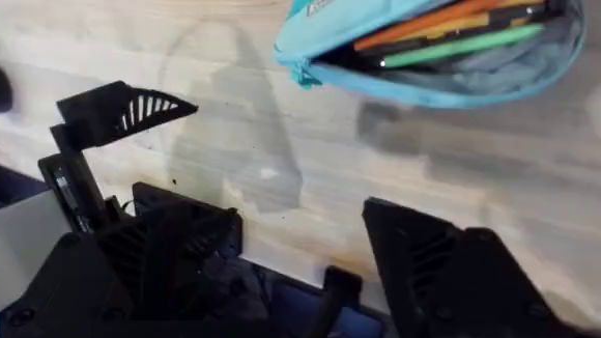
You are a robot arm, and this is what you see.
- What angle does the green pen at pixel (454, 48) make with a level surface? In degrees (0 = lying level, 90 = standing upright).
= 5 deg.
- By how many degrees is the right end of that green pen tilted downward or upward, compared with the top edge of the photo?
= 12 deg upward.
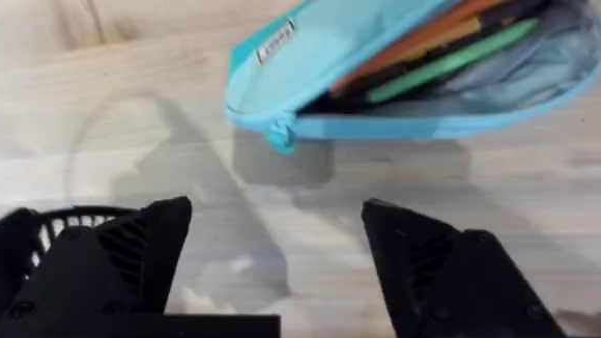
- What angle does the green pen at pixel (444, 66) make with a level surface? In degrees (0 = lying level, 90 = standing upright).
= 4 deg.
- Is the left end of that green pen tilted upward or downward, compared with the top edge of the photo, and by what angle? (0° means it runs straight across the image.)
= 24 deg downward.
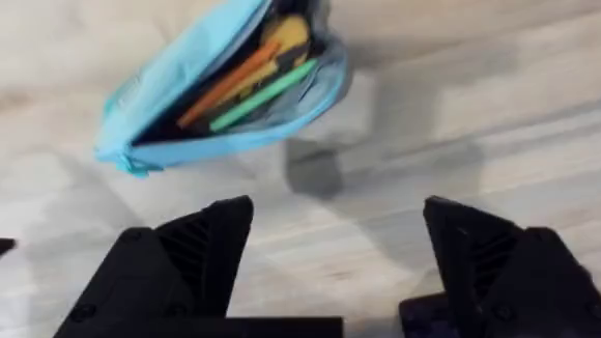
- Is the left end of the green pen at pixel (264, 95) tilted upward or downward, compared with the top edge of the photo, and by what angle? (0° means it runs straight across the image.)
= 32 deg downward.
